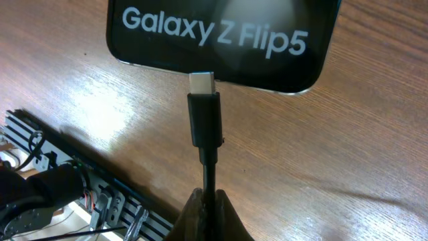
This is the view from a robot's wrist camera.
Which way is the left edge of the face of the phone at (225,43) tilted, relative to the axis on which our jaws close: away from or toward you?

Away.

